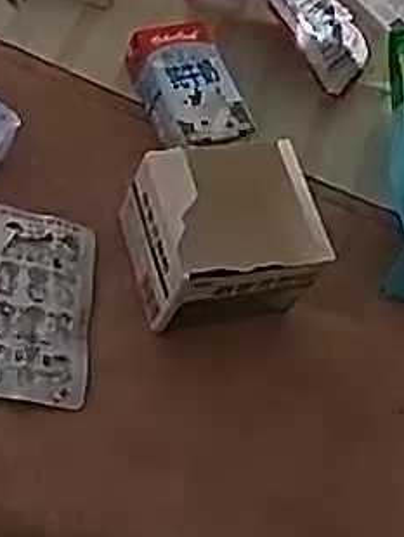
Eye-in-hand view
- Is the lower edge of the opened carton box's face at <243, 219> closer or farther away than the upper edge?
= closer
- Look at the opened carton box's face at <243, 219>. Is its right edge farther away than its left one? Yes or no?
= yes
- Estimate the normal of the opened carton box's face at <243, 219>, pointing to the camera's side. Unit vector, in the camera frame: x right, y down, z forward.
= [0.27, -0.33, -0.91]
